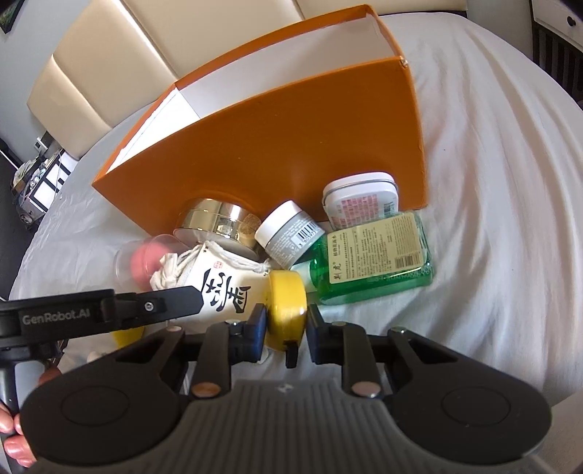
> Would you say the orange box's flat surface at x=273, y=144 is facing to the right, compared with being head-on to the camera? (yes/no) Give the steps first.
Normal (right, down, forward): (-0.16, 0.83, -0.53)
Result: no
